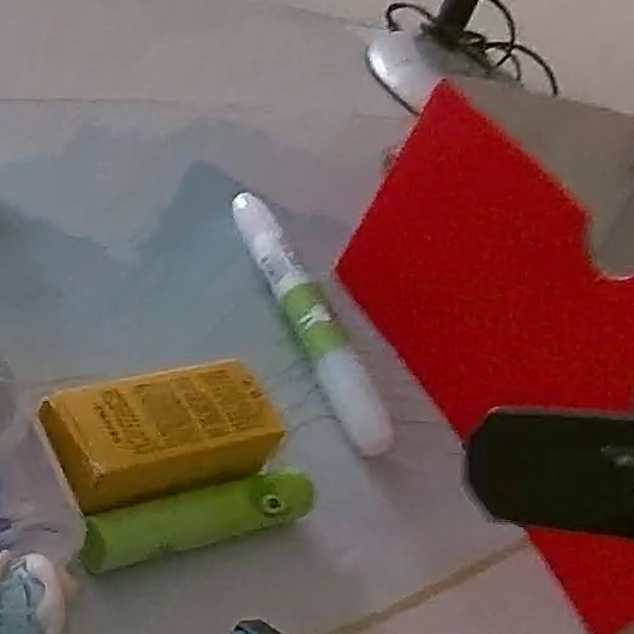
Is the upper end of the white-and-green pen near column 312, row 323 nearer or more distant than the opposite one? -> More distant
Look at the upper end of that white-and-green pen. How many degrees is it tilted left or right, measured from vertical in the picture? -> 29° left
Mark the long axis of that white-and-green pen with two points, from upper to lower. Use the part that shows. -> column 237, row 195 and column 381, row 455
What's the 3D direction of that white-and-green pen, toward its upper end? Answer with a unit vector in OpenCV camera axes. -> (-0.40, -0.69, 0.60)
